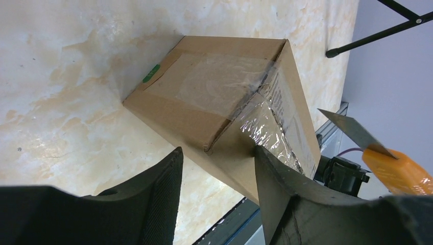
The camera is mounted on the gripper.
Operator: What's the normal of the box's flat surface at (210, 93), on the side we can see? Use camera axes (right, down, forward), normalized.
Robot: x=-0.43, y=-0.58, z=-0.69
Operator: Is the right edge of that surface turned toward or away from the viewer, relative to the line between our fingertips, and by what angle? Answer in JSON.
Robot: {"direction": "toward", "degrees": 25}
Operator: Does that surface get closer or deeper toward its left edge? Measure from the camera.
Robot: deeper
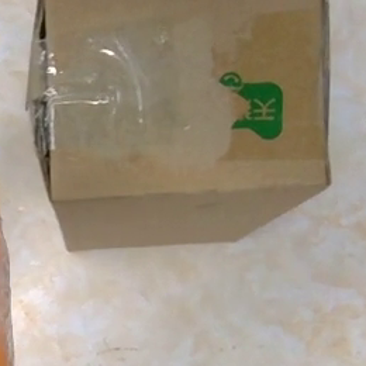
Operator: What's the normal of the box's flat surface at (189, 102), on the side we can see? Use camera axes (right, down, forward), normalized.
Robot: x=0.14, y=-0.18, z=-0.97
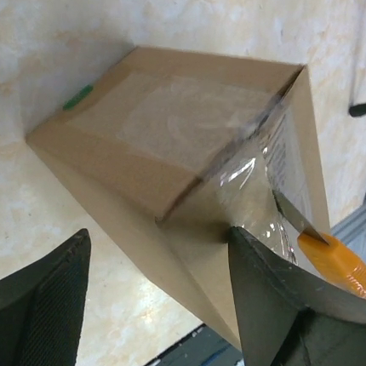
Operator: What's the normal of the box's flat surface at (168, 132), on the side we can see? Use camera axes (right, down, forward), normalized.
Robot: x=-0.31, y=-0.66, z=-0.68
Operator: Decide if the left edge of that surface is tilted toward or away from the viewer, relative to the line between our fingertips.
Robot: away
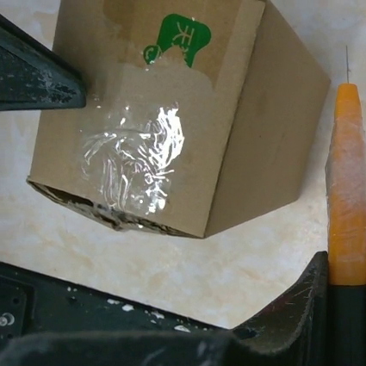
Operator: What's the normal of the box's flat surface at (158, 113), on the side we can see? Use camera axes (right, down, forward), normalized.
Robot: x=-0.47, y=0.07, z=-0.88
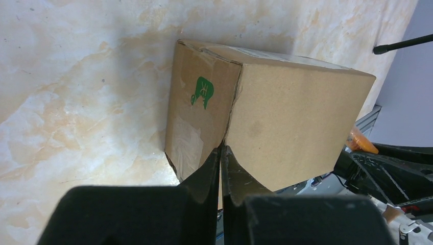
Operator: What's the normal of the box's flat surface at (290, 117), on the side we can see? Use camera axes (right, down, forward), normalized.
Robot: x=0.51, y=0.41, z=-0.75
